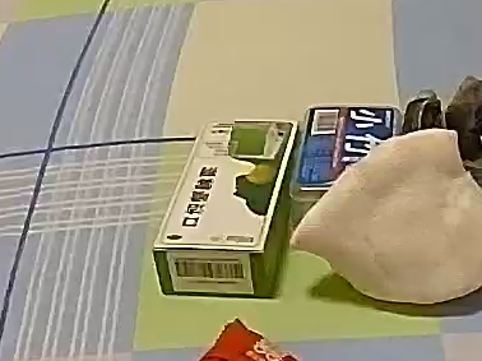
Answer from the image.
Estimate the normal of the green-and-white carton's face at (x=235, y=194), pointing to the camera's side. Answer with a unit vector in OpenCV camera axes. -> x=-0.10, y=-0.80, z=-0.60
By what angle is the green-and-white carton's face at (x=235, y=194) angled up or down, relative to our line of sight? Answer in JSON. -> {"direction": "up", "degrees": 52}
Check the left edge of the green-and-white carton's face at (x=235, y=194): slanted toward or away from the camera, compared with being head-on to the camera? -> Away
